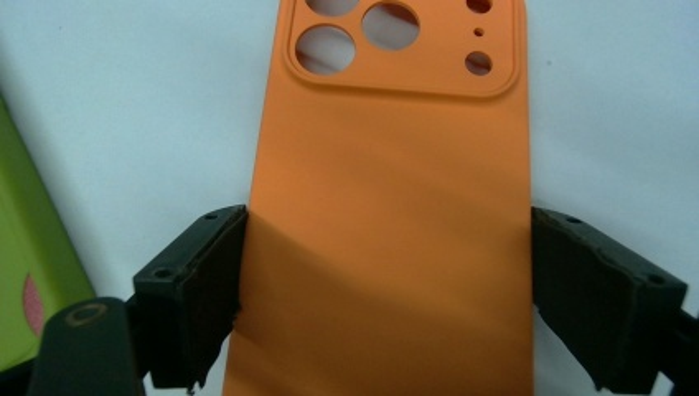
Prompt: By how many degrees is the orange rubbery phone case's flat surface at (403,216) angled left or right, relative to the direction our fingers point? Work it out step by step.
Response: Normal (right, down, forward): (-0.04, -0.18, -0.98)
Fingers: (0.00, -0.31, 0.95)
Result: 3° left.

